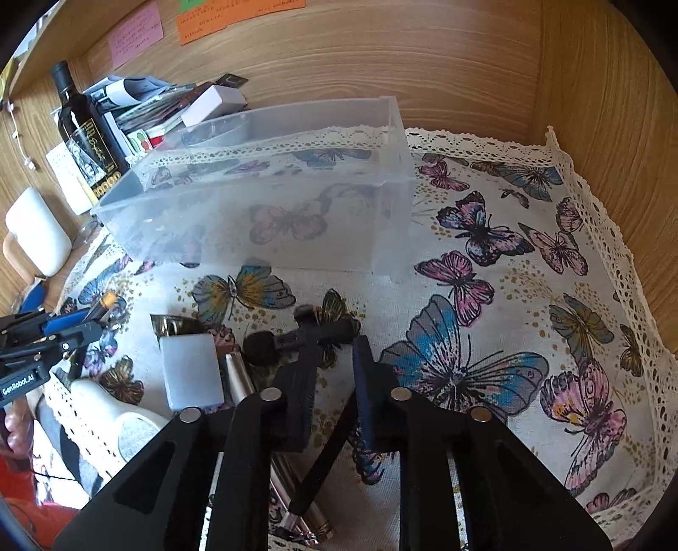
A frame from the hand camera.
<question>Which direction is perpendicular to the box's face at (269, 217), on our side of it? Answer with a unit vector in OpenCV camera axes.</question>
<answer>[-0.14, 0.83, -0.55]</answer>
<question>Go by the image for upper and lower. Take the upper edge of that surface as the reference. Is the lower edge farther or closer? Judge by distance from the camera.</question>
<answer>Farther.</answer>
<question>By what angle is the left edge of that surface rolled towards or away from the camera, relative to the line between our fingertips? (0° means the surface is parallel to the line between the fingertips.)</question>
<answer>Away from the camera by 9°.</answer>
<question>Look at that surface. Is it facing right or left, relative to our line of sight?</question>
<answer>Left.</answer>
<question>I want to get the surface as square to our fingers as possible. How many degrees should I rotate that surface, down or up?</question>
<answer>Turn it up by 43°.</answer>
